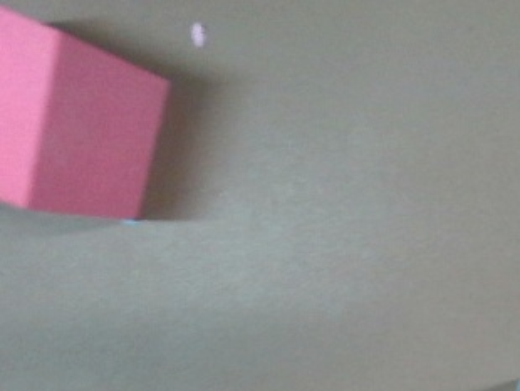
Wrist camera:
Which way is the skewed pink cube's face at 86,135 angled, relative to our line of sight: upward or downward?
Downward.

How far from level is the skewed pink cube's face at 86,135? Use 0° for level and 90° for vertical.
89 deg.

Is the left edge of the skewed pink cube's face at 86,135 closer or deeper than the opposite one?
Closer.

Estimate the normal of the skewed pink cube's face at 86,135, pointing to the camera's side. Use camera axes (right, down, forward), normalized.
[0.86, 0.29, -0.41]

